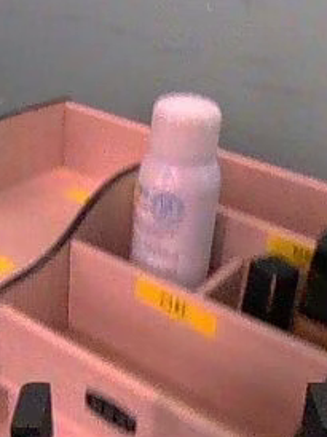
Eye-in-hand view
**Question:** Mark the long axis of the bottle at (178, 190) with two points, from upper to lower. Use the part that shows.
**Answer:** (191, 94) and (164, 284)

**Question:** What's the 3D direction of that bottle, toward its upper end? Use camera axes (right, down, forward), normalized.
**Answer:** (0.12, -0.91, -0.39)

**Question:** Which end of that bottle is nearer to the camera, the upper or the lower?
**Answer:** Upper

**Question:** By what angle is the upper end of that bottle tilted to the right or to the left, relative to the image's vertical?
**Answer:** 8 deg right

